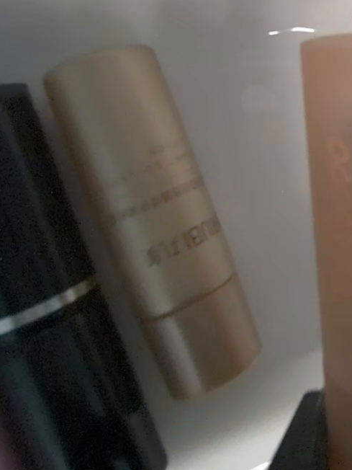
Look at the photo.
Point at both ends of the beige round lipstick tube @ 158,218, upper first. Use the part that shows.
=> 91,52 and 225,383
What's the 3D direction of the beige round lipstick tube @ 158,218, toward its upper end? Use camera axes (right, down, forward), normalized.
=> (-0.40, -0.91, -0.11)
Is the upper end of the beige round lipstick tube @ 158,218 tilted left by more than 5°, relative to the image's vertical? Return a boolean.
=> true
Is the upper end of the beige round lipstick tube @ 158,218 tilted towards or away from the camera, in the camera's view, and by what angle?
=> towards the camera by 5°
